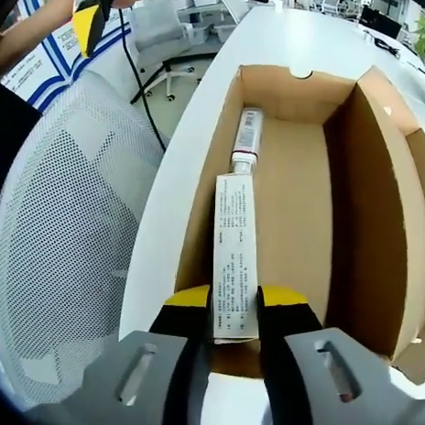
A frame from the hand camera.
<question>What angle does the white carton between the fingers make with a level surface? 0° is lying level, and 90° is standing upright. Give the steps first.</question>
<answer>Ends: lower (237, 343); upper (234, 174)
Axis, upper to lower (right, down, forward): x=-0.05, y=0.87, z=-0.50
Up: x=-0.20, y=-0.36, z=-0.91
Result: 9 deg.</answer>
